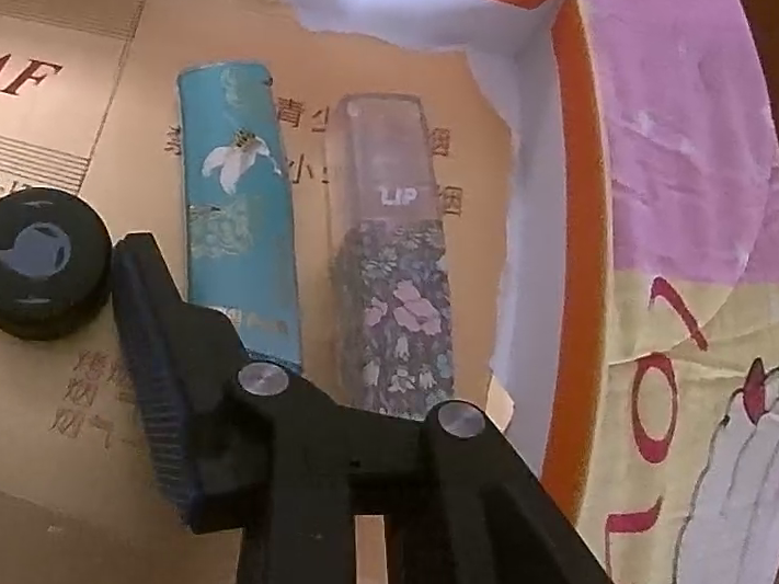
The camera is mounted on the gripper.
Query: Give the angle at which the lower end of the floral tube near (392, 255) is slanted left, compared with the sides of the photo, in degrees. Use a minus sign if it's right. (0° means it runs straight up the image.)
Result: -4
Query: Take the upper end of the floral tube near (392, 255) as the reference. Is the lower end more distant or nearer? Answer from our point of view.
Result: Nearer.
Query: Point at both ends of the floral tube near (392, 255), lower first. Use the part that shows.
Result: (395, 421) and (374, 89)
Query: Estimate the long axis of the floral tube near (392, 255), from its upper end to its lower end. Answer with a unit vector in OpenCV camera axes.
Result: [0.08, 0.95, -0.29]
